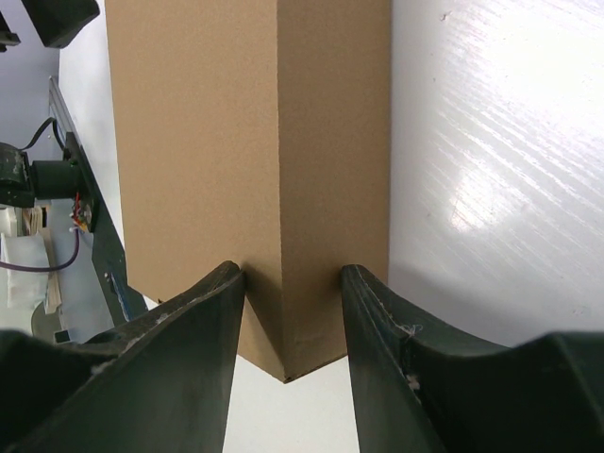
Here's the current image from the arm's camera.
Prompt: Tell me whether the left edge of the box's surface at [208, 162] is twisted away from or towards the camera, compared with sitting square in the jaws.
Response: away

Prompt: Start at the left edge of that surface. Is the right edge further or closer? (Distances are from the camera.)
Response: closer

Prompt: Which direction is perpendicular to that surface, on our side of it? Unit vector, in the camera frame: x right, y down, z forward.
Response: (-0.74, 0.09, -0.67)

